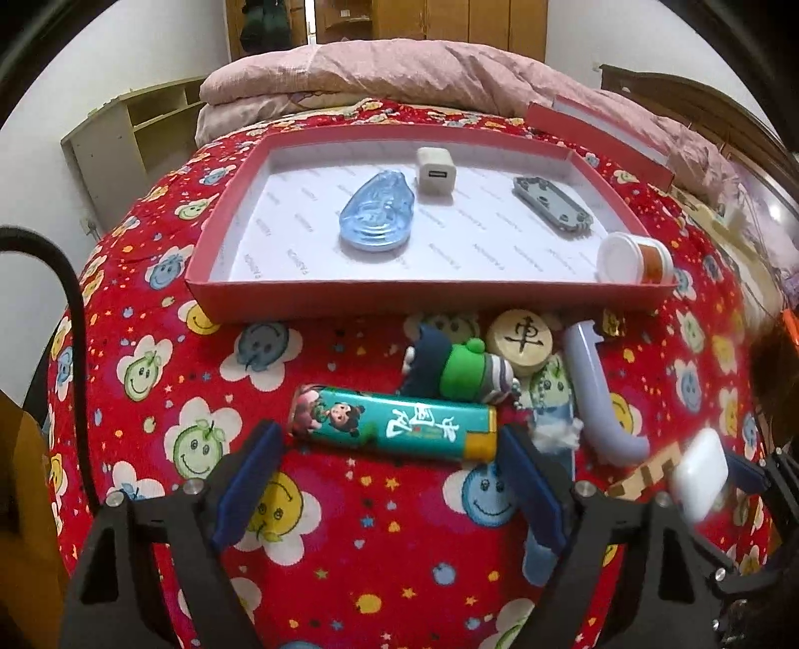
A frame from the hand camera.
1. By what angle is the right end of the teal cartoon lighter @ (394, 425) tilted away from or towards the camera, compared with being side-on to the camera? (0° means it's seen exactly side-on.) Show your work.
Ends: right (497, 437); left (291, 407)
Axis, left to right (right, down, forward): (0.99, 0.13, -0.03)
Result: 0°
